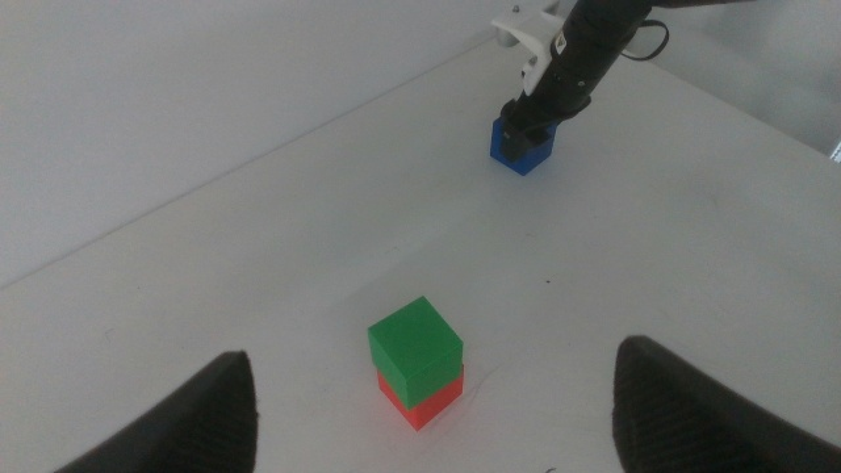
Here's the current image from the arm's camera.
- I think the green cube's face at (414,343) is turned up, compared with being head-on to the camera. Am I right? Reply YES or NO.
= YES
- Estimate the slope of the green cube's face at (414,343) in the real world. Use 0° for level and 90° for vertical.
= 6°
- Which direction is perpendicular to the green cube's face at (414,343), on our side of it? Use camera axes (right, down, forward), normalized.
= [-0.01, -0.59, -0.81]
